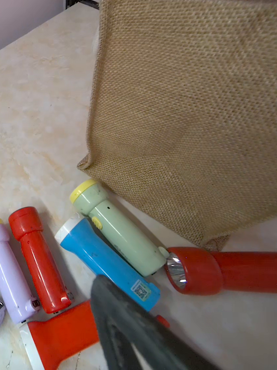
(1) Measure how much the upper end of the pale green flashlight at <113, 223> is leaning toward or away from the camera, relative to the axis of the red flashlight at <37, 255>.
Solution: toward by 7 deg
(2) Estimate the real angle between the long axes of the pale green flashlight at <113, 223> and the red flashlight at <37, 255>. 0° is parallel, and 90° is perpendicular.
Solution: 14 deg
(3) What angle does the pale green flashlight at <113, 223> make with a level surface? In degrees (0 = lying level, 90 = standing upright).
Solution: 6 deg
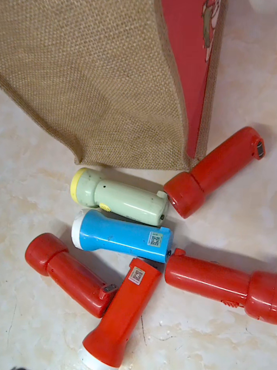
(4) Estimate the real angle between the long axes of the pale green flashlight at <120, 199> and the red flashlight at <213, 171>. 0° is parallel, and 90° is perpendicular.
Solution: 59 deg
